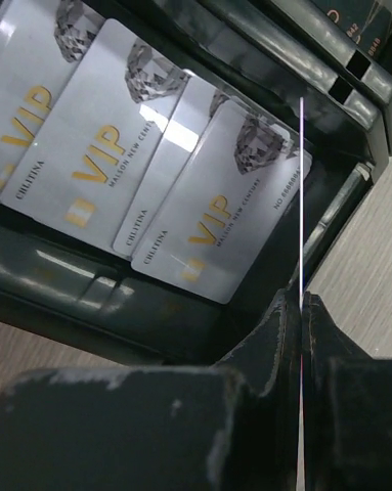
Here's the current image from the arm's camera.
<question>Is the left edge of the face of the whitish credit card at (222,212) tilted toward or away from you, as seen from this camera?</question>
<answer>Toward.</answer>
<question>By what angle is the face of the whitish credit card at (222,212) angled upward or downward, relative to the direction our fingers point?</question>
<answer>29° up.</answer>
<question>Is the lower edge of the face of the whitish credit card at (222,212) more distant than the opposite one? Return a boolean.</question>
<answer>True</answer>
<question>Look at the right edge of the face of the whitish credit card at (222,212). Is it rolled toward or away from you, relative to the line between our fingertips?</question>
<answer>Away.</answer>
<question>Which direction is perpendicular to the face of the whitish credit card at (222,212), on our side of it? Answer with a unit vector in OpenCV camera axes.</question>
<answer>(0.14, 0.33, -0.93)</answer>
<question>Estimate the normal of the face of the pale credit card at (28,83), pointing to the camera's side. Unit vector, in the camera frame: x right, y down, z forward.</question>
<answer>(0.04, 0.28, -0.96)</answer>
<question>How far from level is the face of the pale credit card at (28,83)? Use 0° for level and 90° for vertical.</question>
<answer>3°.</answer>
